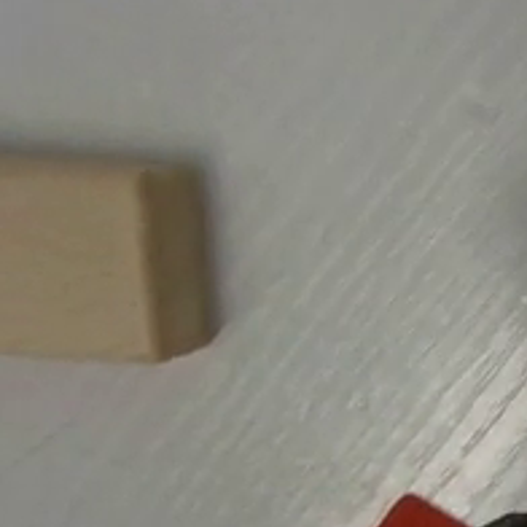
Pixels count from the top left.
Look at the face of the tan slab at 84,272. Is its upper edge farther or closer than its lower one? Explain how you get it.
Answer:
Normal (right, down, forward): x=-0.39, y=0.16, z=-0.91
Result: closer
